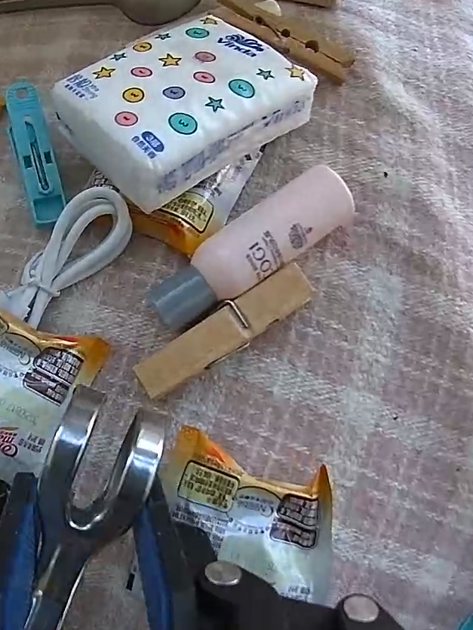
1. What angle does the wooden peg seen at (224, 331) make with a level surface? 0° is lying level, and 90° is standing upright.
1°
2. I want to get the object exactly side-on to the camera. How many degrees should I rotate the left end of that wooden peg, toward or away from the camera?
turn it away from the camera by 6°
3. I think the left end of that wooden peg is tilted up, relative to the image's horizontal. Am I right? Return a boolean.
false
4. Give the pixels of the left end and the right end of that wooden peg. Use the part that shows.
(141, 386) and (305, 275)
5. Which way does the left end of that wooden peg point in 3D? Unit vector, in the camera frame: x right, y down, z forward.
(-0.82, 0.55, -0.15)
